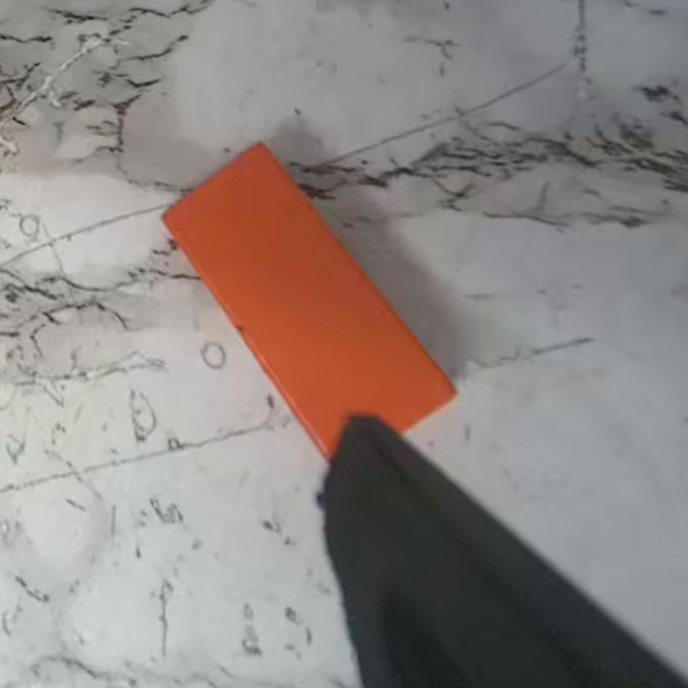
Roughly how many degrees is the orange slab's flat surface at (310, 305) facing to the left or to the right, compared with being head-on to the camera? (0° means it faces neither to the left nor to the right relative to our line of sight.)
left by 2°

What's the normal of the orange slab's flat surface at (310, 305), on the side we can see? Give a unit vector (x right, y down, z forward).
[-0.01, 0.01, -1.00]

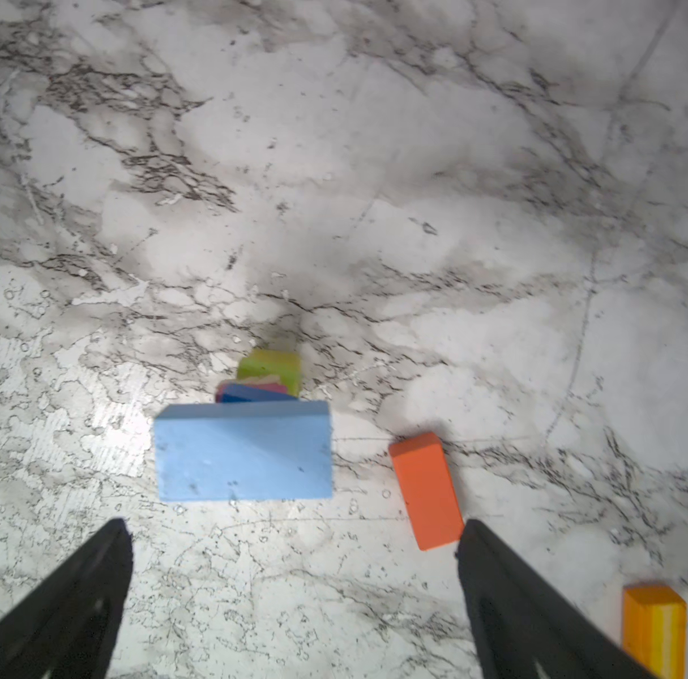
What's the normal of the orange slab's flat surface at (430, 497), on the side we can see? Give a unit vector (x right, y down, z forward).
[0.07, 0.18, -0.98]

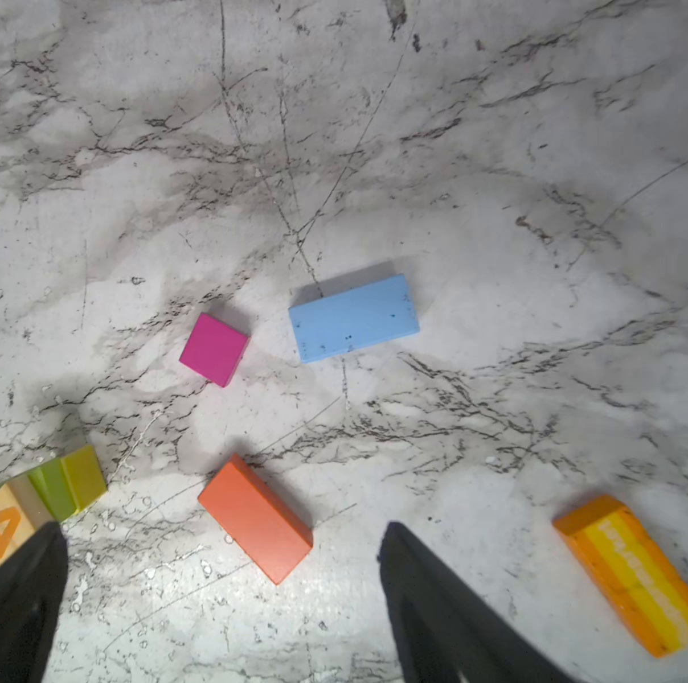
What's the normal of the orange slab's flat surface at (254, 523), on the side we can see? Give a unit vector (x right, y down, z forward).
[0.07, 0.02, -1.00]

